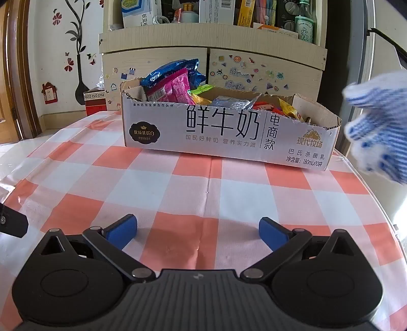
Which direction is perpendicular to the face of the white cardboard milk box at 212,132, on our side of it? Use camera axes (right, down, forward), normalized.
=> (-0.09, 0.55, -0.83)
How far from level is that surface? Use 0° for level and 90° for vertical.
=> 90°.
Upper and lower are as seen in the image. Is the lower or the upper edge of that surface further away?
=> The lower edge.
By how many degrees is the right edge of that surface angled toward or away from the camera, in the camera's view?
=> 3° toward the camera.
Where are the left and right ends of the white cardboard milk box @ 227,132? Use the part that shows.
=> 116,122 and 336,153
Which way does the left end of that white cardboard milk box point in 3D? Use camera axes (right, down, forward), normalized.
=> (-0.99, -0.13, 0.04)
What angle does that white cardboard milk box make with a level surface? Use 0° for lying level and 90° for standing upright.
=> 2°.
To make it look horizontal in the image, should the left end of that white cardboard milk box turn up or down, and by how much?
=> Turn it 8° down.
